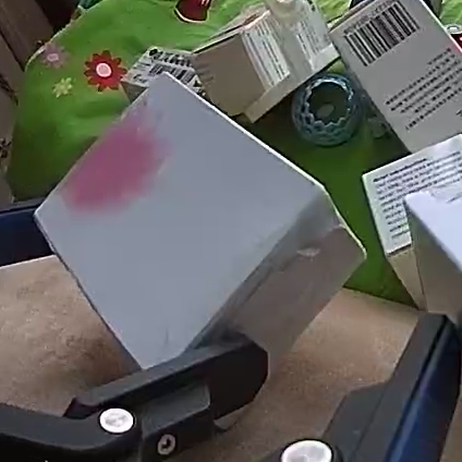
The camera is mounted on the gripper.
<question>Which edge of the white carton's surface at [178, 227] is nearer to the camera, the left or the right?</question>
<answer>The right edge.</answer>
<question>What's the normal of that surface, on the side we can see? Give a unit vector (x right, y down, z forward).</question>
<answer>(-0.49, -0.49, -0.72)</answer>
